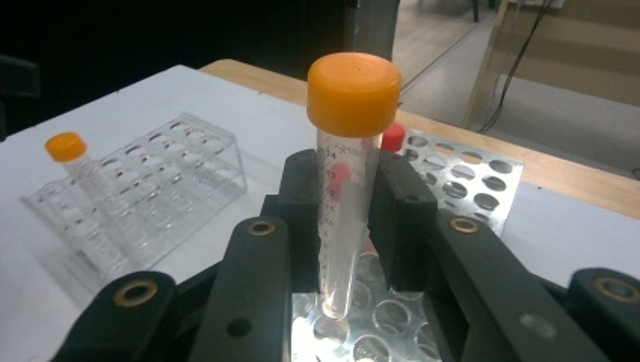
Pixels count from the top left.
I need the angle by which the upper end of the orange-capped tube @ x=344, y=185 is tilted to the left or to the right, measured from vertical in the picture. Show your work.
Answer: Ends: upper x=354, y=53; lower x=334, y=318
Result: 4° right
